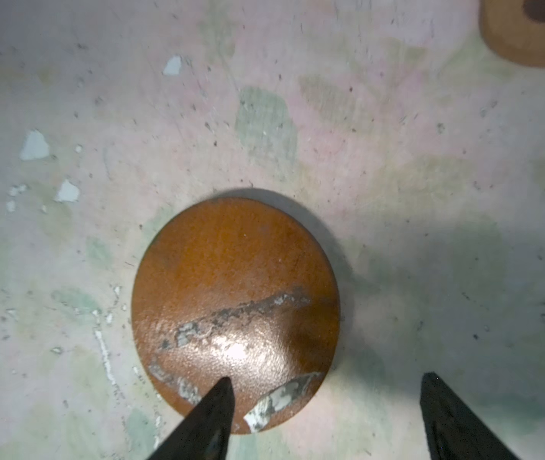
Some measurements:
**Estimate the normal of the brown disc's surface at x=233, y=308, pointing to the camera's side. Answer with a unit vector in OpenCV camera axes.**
[-0.31, -0.01, -0.95]

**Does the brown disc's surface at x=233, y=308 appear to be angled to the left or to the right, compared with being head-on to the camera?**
To the left

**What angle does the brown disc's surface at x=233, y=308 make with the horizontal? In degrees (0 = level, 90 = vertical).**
2°

